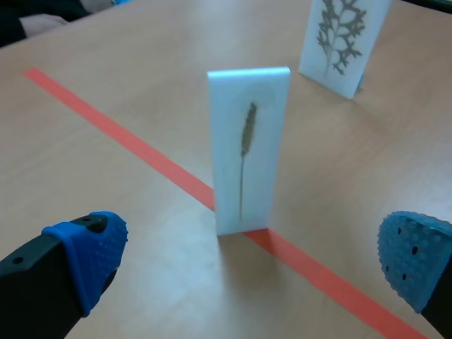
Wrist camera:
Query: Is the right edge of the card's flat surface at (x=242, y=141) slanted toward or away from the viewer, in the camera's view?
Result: away from the viewer
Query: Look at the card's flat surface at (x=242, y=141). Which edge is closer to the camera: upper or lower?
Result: the upper edge
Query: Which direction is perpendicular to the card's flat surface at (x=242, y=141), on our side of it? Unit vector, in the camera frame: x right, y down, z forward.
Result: [0.21, 0.65, -0.73]
